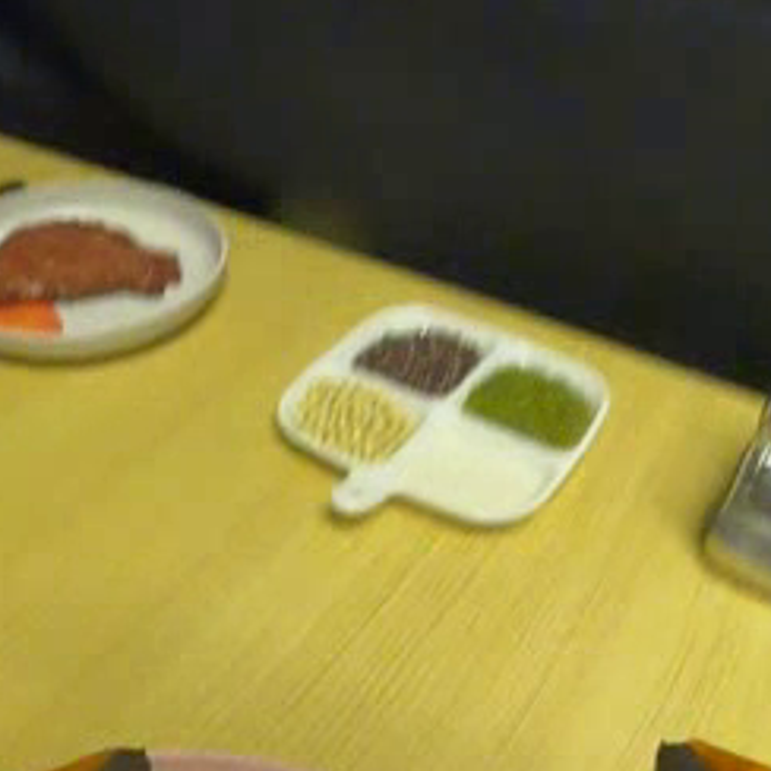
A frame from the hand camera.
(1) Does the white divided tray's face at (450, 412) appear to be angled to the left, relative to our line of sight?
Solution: No.
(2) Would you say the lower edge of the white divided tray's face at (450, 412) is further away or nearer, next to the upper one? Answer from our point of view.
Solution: Nearer.
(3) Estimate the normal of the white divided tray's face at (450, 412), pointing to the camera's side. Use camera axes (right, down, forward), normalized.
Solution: (0.09, -0.75, -0.66)
